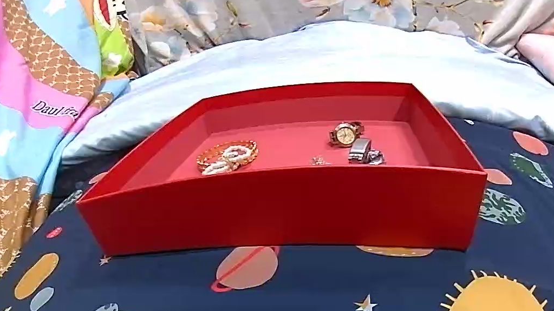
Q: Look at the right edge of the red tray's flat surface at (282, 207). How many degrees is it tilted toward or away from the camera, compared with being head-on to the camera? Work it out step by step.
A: Normal (right, down, forward): [-0.17, 0.43, -0.88]
Result: toward by 11 degrees
